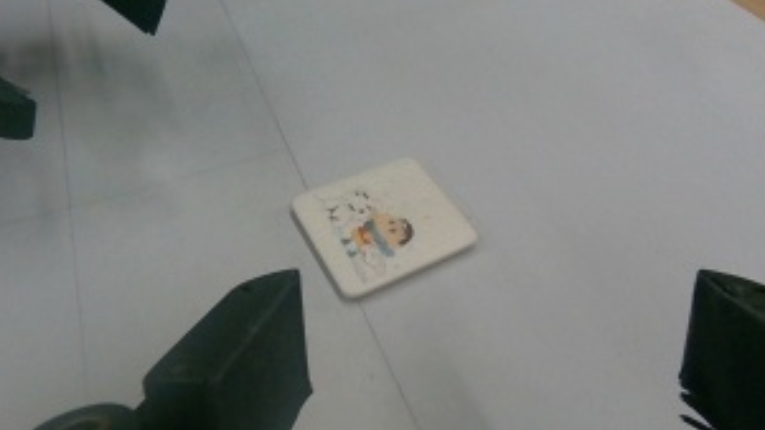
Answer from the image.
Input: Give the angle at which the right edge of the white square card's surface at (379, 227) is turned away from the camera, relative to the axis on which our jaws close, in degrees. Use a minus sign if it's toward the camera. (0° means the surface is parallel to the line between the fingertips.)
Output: 0
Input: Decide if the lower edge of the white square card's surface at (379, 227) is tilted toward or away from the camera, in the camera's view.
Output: toward
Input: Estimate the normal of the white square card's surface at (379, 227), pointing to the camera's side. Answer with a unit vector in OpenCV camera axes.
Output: [-0.07, -0.70, -0.71]
